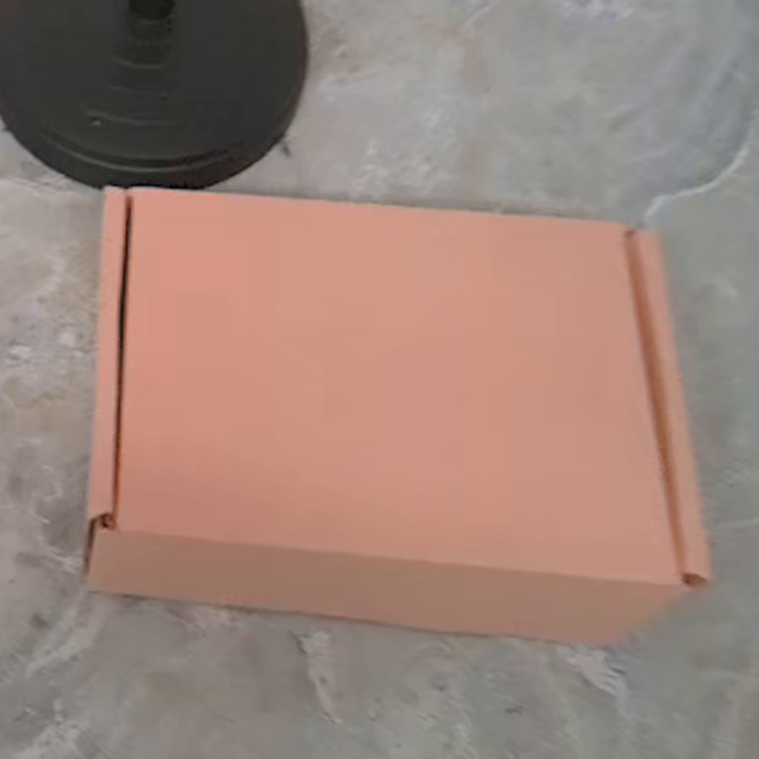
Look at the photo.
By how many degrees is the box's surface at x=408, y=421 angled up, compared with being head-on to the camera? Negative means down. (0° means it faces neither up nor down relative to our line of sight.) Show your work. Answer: Normal (right, down, forward): x=0.31, y=-0.48, z=-0.82
Result: 28
